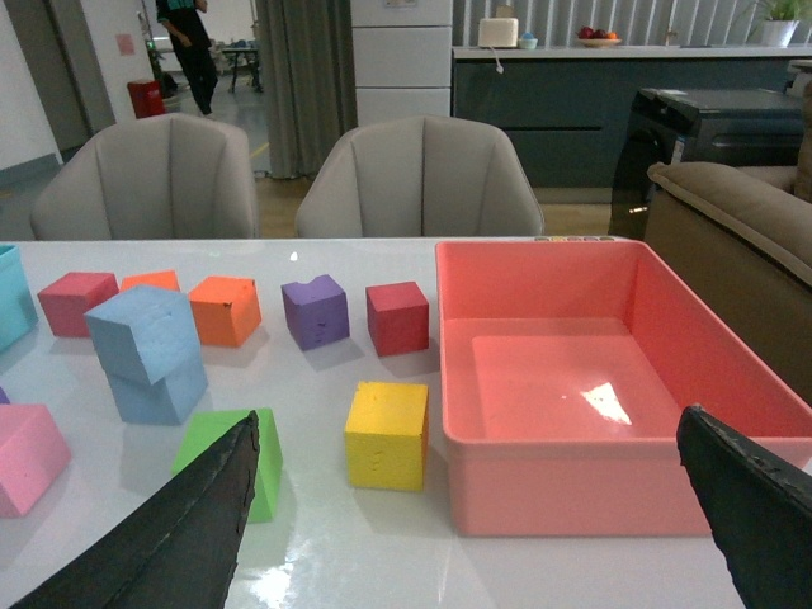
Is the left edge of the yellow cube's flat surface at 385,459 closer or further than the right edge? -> further
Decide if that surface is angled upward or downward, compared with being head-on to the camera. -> downward
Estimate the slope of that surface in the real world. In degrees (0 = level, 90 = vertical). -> 90 degrees
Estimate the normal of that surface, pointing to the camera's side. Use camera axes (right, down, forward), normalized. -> [-0.11, 0.50, -0.86]
